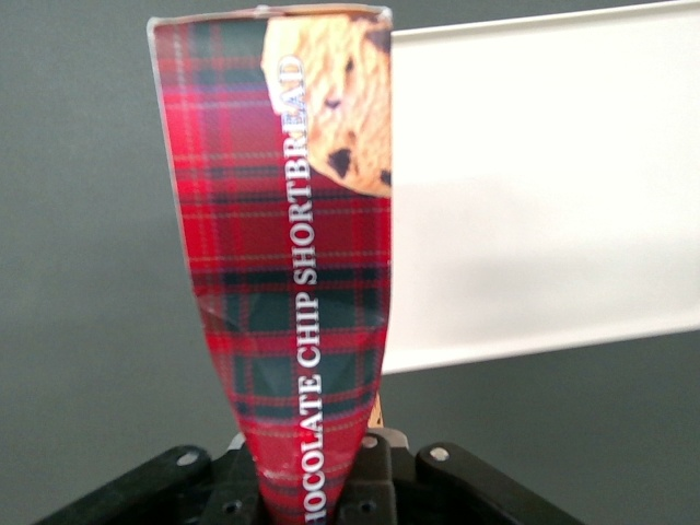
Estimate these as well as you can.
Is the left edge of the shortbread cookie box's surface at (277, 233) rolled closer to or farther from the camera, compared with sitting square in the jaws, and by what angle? Closer by 3°
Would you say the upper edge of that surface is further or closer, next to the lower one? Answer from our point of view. Closer
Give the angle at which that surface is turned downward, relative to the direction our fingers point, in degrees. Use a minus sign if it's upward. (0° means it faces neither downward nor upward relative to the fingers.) 4
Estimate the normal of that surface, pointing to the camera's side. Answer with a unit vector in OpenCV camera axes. [0.04, 0.22, -0.98]
